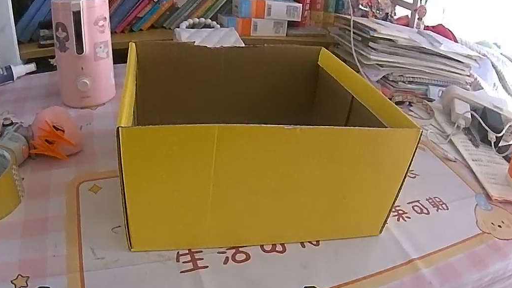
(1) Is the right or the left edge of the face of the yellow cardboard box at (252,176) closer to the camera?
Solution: the left edge
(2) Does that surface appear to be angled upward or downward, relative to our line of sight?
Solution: downward
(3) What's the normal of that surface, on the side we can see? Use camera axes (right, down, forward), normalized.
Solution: [0.23, 0.53, -0.82]
